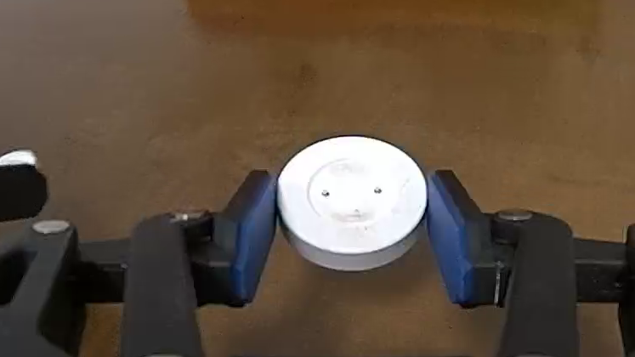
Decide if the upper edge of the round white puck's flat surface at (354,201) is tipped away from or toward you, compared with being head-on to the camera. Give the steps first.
Normal (right, down, forward): [-0.08, -0.72, -0.69]
Result: away
